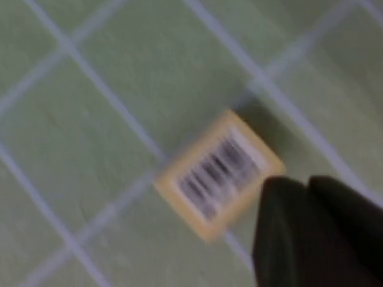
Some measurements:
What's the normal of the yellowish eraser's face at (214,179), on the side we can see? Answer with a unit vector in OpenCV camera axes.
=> (0.06, 0.06, -1.00)
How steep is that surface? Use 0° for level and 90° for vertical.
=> 2°
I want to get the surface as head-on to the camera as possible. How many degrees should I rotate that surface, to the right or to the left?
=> turn it 5° left
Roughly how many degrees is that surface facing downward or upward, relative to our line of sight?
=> 7° down
